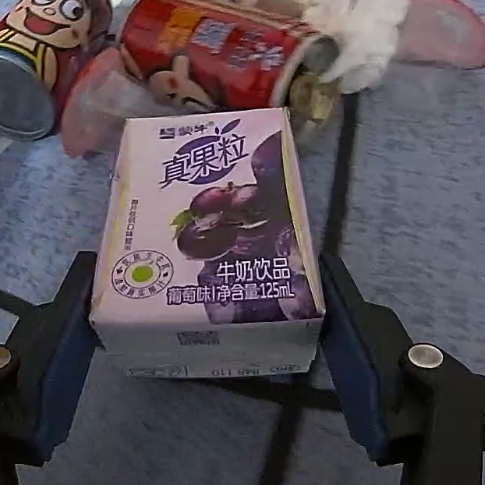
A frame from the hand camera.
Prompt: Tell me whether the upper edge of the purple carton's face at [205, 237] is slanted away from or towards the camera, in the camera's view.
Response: away

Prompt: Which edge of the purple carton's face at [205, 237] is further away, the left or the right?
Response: left

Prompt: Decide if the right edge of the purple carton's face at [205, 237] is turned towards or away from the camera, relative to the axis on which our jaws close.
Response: towards

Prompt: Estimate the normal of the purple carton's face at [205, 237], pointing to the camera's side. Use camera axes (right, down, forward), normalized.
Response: (-0.08, -0.59, -0.80)

